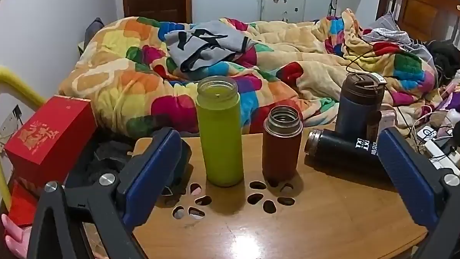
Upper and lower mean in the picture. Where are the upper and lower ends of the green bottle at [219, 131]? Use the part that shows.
[214, 76] and [227, 186]
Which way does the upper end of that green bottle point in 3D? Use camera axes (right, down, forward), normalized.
[-0.06, -0.80, -0.60]
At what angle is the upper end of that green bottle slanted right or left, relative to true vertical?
left by 1 degree
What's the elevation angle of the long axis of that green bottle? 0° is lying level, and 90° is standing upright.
87 degrees
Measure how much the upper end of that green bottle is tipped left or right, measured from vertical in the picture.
left by 7 degrees
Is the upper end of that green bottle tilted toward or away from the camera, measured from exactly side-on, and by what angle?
toward by 39 degrees
